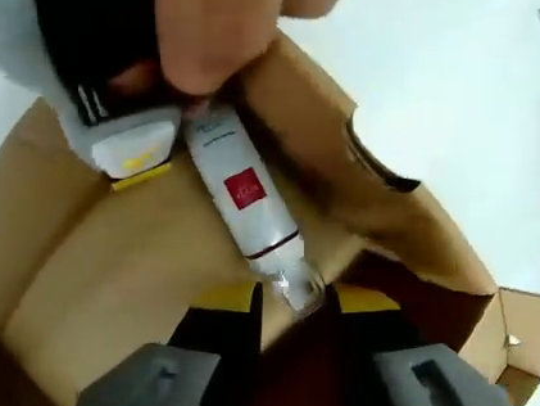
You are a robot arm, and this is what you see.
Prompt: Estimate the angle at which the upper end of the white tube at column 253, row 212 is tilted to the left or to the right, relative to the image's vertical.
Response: 29 degrees left

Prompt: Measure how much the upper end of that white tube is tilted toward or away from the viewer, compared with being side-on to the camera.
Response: 8 degrees toward

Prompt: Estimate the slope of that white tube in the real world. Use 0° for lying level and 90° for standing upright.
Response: 4 degrees

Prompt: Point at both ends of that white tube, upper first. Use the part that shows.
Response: column 200, row 113 and column 310, row 307

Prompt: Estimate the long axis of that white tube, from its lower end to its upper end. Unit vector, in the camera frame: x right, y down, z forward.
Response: [-0.48, -0.87, -0.11]

